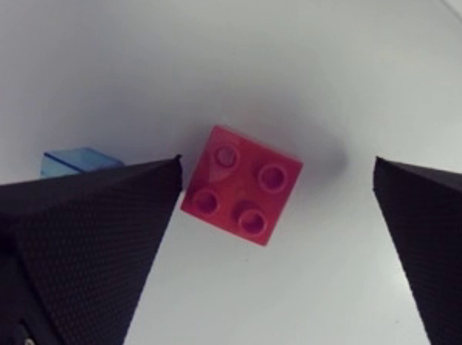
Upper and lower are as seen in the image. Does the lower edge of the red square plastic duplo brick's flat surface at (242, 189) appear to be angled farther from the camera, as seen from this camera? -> Yes.
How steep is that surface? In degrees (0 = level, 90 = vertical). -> 2°.
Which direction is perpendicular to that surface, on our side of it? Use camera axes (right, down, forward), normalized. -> (-0.11, 0.18, -0.98)
